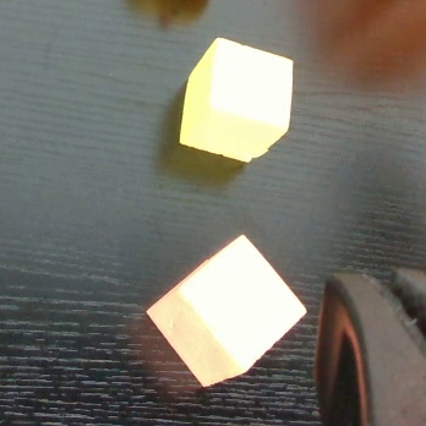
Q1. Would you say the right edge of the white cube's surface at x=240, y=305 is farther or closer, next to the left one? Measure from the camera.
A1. farther

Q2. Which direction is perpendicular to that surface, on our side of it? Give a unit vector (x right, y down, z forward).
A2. x=0.40, y=-0.38, z=-0.84

